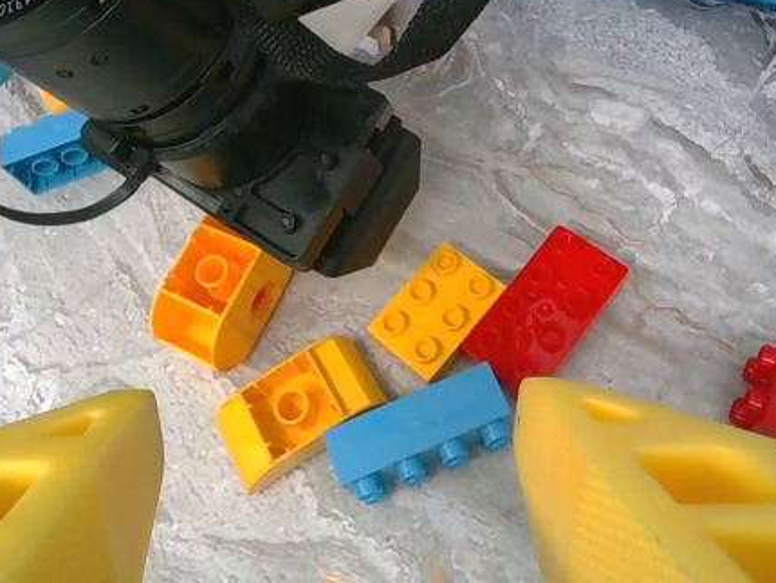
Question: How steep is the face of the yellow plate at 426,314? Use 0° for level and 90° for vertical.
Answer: 1°

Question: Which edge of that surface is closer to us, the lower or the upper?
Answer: Lower

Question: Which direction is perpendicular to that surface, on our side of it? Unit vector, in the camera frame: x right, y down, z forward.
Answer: (-0.15, -0.33, -0.93)

